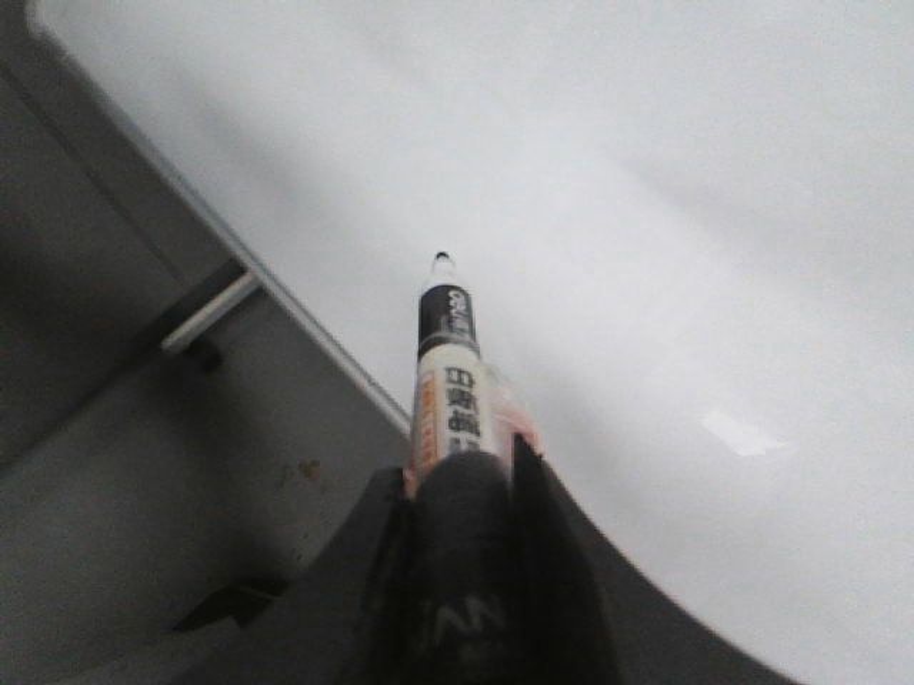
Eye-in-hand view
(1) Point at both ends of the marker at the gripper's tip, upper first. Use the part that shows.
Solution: (443,253) and (457,483)
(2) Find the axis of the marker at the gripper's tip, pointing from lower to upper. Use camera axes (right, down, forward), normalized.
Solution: (-0.04, -0.55, 0.84)
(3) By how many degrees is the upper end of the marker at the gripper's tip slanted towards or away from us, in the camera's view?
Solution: Away from us by 57 deg.
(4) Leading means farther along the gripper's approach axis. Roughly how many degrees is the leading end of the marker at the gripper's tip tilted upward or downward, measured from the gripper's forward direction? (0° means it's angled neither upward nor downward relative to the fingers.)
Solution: Upward by 11 deg.
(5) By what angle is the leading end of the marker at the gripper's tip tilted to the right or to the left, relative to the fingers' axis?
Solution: To the left by 2 deg.
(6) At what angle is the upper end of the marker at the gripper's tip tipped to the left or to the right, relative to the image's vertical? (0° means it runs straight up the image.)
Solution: To the left by 3 deg.
